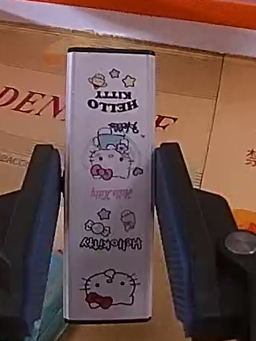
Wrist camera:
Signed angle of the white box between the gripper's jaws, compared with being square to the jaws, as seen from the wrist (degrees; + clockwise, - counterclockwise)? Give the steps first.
Ends: upper (107, 48); lower (107, 322)
Axis, lower to upper (right, down, forward): [-0.01, -1.00, 0.02]
Fingers: [-0.04, -0.52, 0.85]
Result: 0

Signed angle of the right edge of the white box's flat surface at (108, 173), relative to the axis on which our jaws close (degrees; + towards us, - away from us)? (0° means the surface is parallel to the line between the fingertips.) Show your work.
Normal (right, down, forward): [0.12, -0.02, -0.99]
Line between the fingertips: [1.00, 0.00, 0.04]
Result: -4

